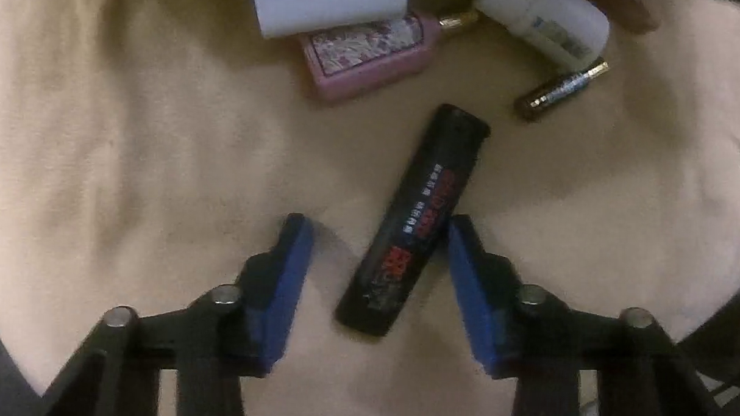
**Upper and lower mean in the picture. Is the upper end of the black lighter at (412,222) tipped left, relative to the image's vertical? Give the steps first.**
Ends: upper (465,110); lower (354,332)
Result: no

